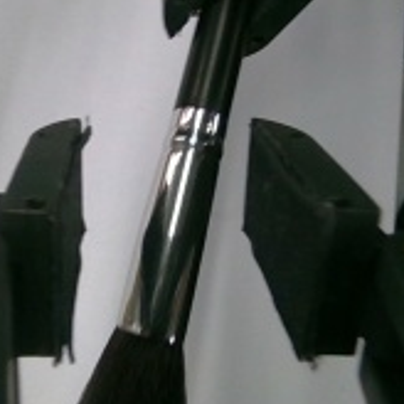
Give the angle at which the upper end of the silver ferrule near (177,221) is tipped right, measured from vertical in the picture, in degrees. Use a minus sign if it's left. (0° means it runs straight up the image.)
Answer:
13
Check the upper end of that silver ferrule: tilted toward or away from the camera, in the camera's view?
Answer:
Away from the camera.
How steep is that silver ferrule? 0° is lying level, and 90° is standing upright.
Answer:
2°.
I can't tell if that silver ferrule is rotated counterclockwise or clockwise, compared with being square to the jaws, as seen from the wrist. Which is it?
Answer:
Clockwise.
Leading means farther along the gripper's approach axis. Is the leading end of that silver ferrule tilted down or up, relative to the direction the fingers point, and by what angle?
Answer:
Up by 54°.
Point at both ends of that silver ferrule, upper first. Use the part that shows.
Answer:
(202,109) and (151,338)
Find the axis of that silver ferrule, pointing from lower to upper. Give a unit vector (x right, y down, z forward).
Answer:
[0.21, -0.95, 0.22]
